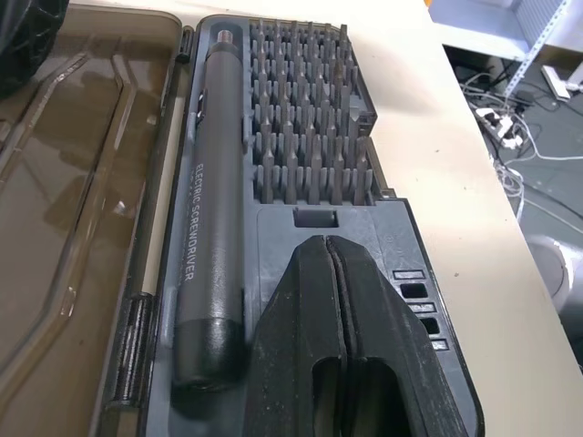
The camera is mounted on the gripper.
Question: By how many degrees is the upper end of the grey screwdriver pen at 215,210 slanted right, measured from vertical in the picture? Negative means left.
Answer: 4

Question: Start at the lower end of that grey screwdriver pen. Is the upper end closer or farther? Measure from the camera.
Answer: Farther.

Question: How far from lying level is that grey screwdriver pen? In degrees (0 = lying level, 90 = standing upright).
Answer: 1 deg.

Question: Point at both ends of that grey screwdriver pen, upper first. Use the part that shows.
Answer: 227,30 and 204,389

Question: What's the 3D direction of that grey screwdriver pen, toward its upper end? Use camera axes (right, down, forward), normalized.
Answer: [-0.07, -0.81, 0.58]

